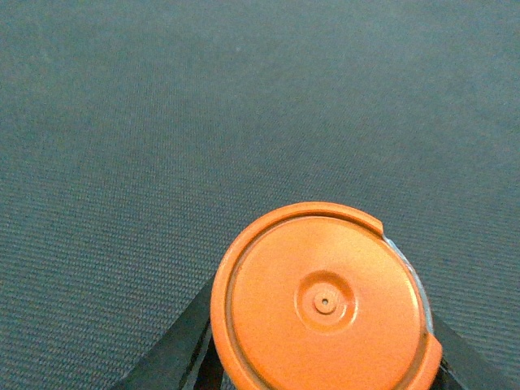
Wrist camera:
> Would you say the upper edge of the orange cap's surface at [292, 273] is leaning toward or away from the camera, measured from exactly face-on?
Away
